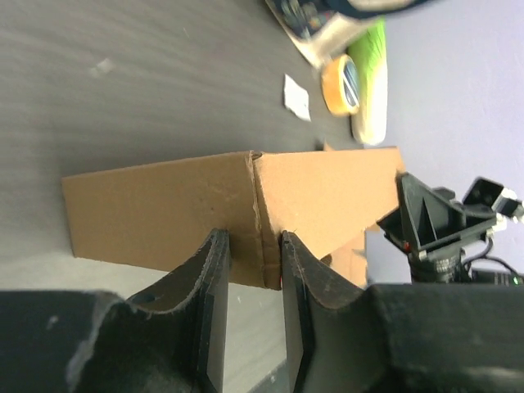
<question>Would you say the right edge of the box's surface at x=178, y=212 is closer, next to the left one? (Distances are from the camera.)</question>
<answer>Yes.</answer>
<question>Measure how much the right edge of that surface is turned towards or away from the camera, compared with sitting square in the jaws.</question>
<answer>35° towards the camera.</answer>
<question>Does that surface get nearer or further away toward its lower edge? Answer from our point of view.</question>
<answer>Further away.</answer>
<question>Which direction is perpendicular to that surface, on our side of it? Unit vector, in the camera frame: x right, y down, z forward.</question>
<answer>[-0.57, 0.17, -0.80]</answer>
